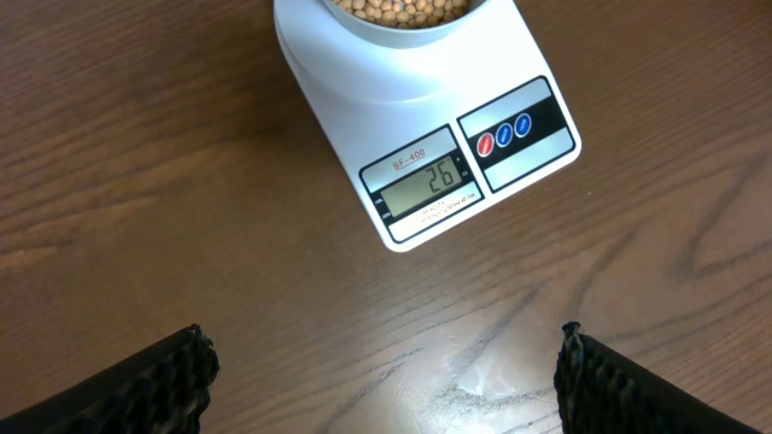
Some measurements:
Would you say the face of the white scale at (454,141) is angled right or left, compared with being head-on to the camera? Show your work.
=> Normal (right, down, forward): (0.08, 0.05, -0.99)
Result: right
